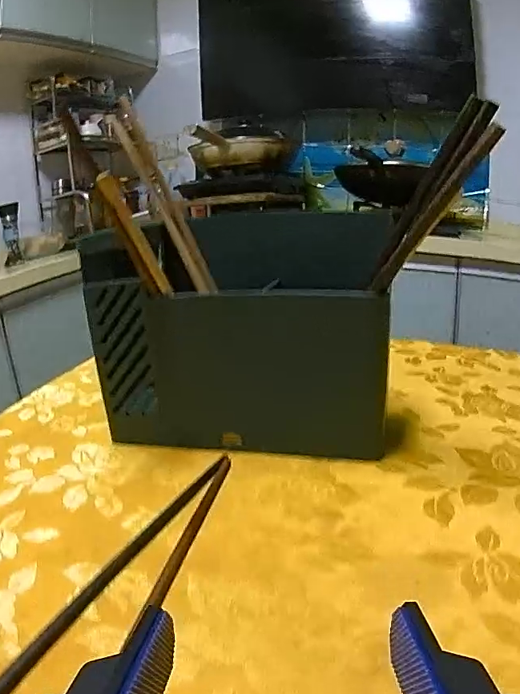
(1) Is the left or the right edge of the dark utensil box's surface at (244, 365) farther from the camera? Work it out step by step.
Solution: Normal (right, down, forward): x=-0.27, y=0.31, z=-0.91
Result: Left
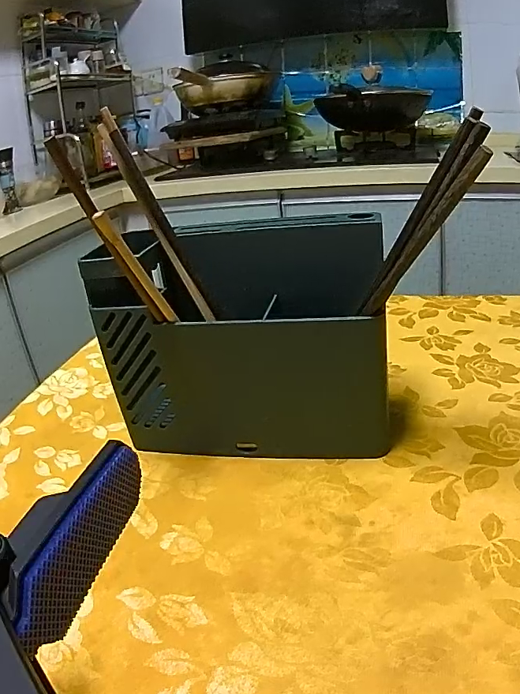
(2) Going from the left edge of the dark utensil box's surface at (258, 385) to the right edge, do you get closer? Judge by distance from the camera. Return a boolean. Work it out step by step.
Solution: Normal (right, down, forward): x=-0.22, y=0.48, z=-0.85
Result: True
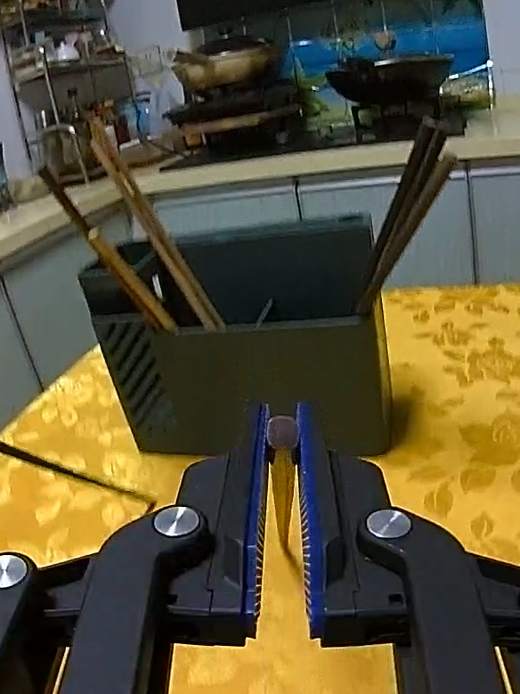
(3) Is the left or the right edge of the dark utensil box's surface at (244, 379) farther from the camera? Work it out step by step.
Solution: Normal (right, down, forward): x=-0.26, y=0.51, z=-0.82
Result: Left
